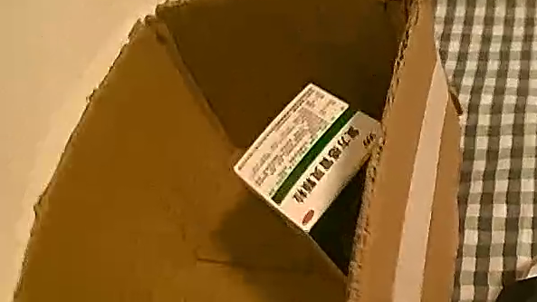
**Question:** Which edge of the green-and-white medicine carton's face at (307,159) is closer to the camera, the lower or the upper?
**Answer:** The lower edge.

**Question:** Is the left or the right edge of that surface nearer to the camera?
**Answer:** The right edge.

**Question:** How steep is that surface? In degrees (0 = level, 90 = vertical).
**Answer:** 2°.

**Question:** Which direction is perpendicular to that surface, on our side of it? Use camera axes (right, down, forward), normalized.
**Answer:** x=-0.44, y=-0.59, z=-0.68

